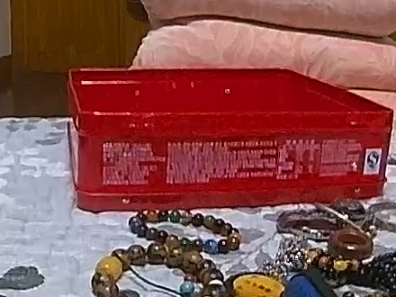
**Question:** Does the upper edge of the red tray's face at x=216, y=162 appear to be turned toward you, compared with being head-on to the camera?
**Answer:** yes

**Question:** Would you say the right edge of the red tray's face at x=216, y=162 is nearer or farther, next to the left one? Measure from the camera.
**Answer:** farther

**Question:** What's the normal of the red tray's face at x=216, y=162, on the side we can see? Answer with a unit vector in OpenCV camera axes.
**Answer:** [0.25, 0.26, -0.93]

